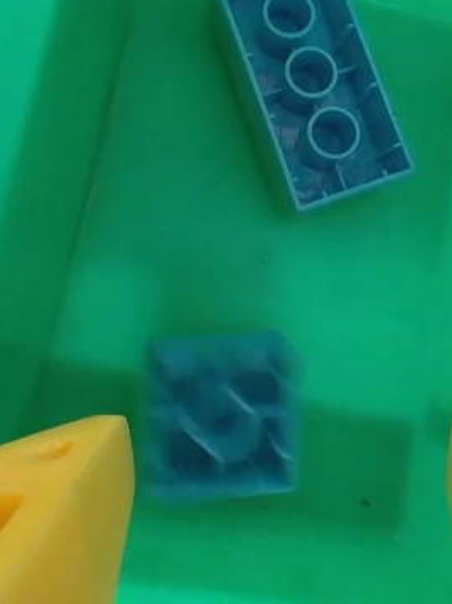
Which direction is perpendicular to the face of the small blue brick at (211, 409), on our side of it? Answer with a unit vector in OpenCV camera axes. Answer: [0.07, -0.05, -1.00]
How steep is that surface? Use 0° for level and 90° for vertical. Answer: 4°
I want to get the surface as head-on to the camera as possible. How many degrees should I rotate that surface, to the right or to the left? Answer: Turn it 3° left
